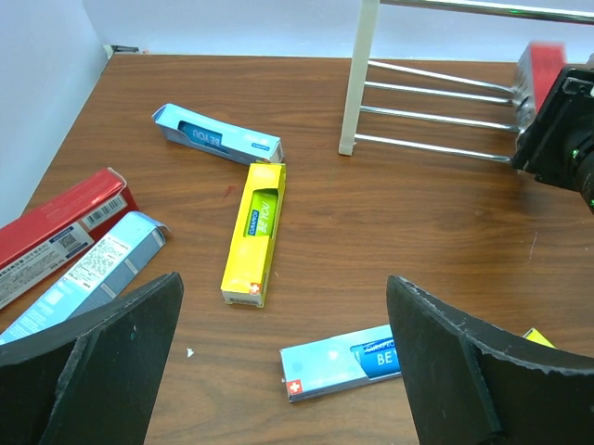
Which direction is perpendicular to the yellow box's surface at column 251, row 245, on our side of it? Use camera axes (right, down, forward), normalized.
x=0.00, y=-0.57, z=-0.82
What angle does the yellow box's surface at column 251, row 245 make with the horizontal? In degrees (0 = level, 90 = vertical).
1°
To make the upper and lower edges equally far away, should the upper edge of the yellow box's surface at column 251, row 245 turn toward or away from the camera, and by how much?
turn it 31° toward the camera
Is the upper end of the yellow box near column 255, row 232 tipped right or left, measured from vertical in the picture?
right
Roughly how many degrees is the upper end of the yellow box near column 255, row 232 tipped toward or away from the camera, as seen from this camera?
36° away
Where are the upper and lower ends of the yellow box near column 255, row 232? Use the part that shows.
column 269, row 161 and column 240, row 305
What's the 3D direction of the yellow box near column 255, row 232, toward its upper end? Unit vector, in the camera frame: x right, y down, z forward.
x=0.10, y=-0.79, z=0.60
